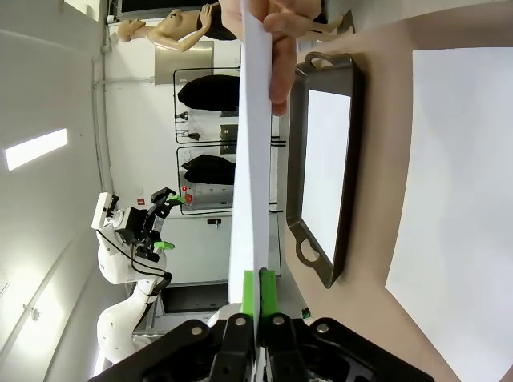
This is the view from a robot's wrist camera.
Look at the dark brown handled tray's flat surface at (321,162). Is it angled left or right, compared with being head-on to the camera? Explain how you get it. Normal (right, down, forward): [-0.98, 0.06, -0.19]
Result: Left.
